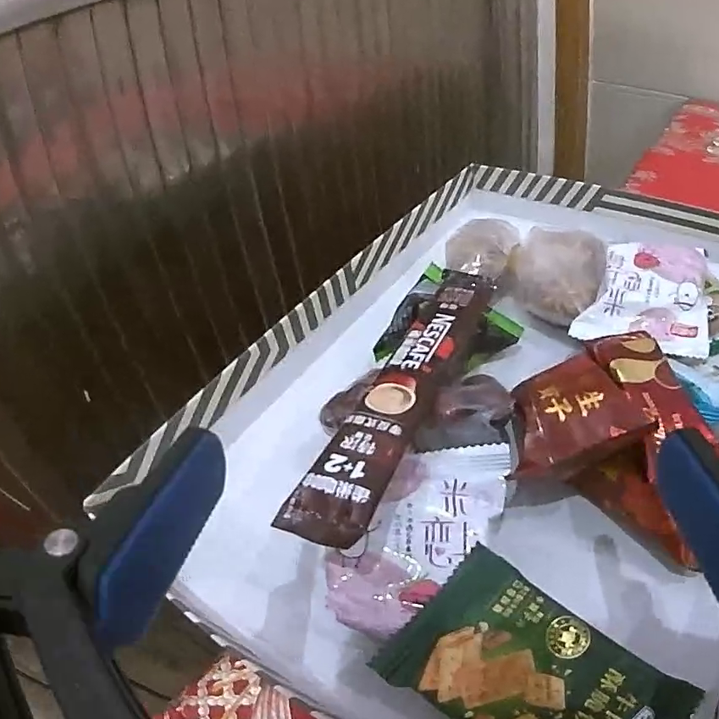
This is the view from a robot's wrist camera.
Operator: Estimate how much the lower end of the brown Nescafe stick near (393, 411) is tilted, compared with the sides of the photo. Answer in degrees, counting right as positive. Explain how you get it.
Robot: Ends: lower (306, 548); upper (478, 271)
Result: -32
